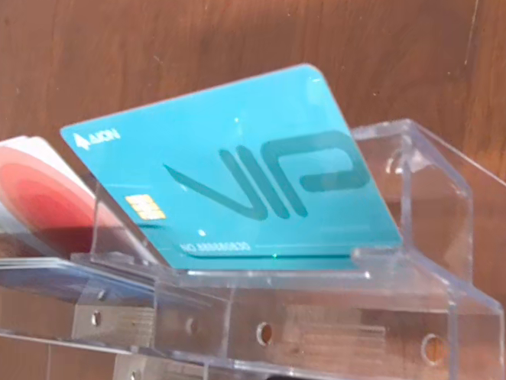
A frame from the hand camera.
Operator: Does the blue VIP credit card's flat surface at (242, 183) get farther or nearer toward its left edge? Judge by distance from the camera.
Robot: farther
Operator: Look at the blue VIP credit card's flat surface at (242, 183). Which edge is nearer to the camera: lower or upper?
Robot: upper
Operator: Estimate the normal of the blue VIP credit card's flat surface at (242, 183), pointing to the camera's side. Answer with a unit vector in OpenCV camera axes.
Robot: (-0.52, 0.65, -0.56)
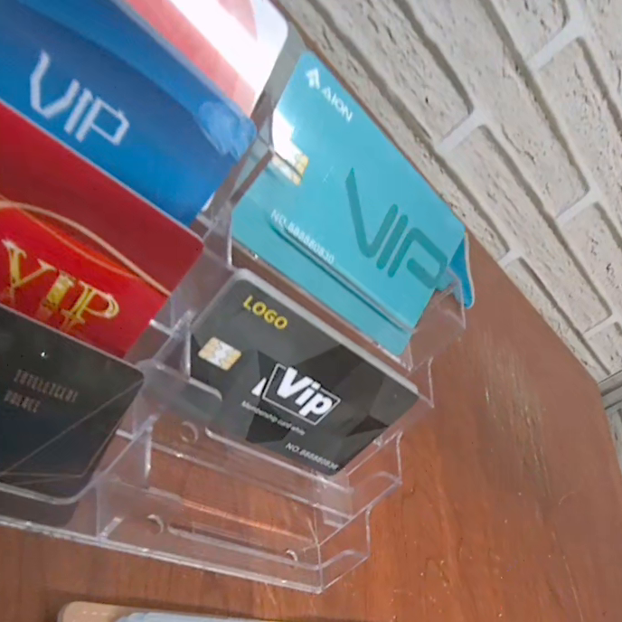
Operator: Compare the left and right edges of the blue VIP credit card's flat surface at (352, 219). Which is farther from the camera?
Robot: right
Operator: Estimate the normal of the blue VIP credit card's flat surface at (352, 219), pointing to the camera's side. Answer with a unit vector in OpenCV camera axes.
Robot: (0.48, 0.24, -0.84)
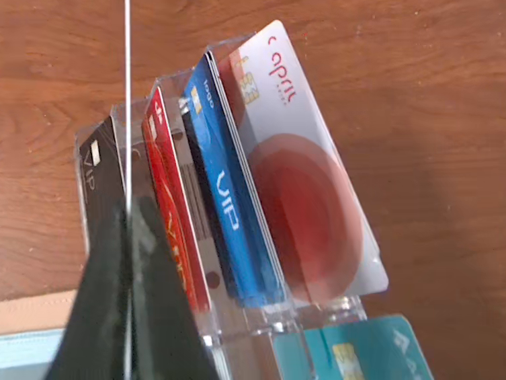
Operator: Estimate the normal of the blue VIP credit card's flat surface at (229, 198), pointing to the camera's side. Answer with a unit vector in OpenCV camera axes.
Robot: (-0.88, 0.21, -0.42)
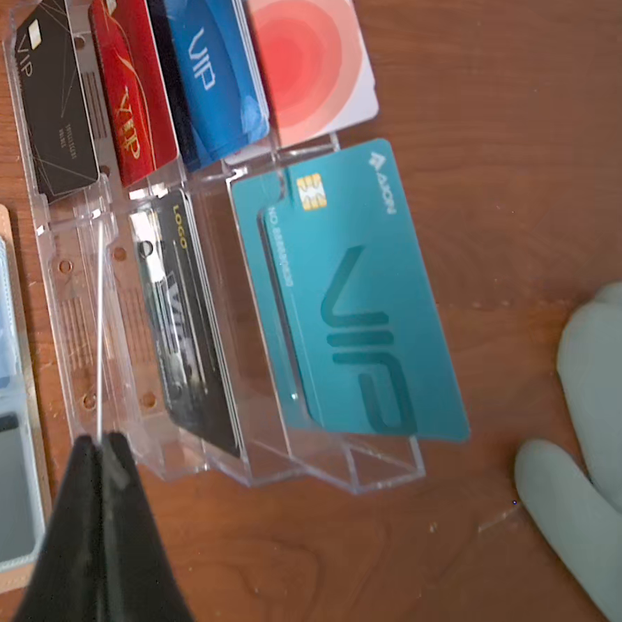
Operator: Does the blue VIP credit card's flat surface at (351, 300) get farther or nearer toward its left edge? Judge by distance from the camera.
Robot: farther
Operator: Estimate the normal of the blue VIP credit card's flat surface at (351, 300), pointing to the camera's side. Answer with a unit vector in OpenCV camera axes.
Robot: (-0.32, 0.21, -0.92)
